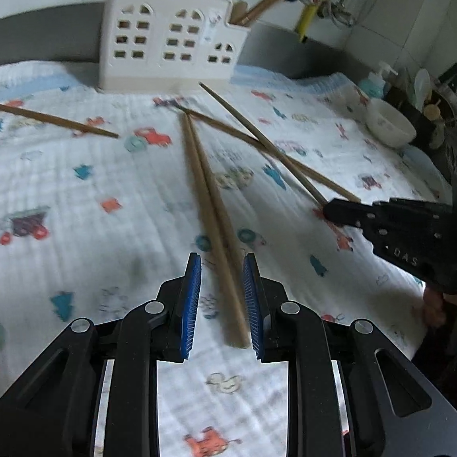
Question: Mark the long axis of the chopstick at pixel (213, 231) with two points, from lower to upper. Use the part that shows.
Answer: (247, 347) and (182, 114)

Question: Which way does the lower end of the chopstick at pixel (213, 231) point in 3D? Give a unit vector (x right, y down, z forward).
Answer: x=0.26, y=0.83, z=-0.48

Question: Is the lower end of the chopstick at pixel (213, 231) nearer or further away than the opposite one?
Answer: Nearer

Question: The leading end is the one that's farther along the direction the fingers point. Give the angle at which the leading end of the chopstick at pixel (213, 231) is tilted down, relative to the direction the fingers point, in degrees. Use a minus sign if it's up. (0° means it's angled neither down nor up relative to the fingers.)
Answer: -37

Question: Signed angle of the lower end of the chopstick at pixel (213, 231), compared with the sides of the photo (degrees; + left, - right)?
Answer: -16

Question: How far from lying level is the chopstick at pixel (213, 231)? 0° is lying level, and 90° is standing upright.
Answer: 1°

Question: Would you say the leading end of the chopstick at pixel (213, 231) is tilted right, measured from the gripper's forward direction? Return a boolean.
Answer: False

